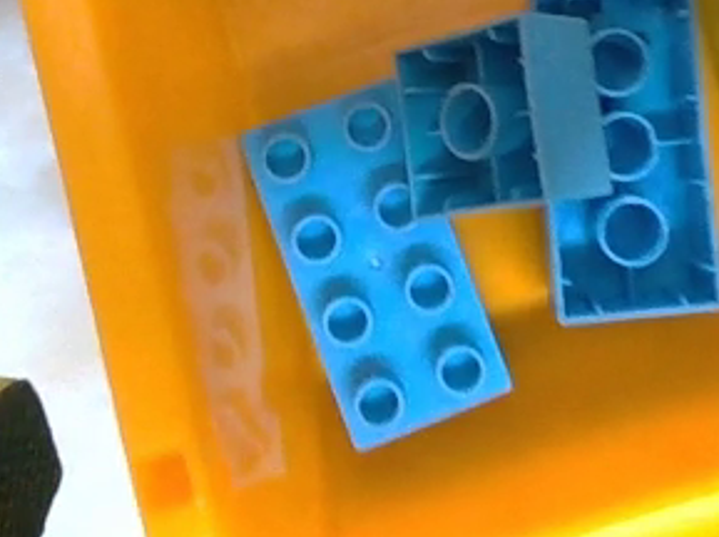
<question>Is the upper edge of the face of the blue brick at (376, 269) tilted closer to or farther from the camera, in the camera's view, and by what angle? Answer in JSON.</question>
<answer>{"direction": "closer", "degrees": 5}</answer>
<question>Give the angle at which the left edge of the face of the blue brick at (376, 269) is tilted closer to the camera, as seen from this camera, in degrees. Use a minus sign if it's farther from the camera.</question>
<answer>-2</answer>
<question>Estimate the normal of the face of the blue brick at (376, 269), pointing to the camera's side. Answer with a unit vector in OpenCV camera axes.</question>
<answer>[-0.06, 0.08, -1.00]</answer>
